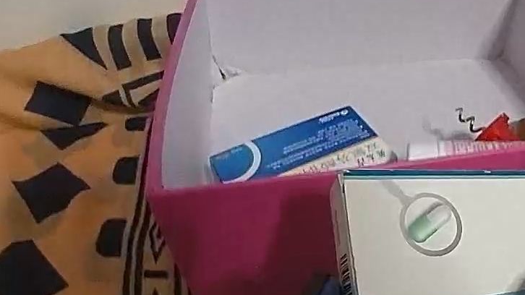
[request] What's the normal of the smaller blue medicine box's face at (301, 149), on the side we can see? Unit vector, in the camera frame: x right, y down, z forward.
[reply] x=-0.09, y=-0.73, z=-0.68
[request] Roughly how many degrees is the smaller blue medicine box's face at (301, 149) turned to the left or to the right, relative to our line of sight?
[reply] 3 degrees left
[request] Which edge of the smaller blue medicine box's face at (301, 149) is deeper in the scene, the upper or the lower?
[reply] upper
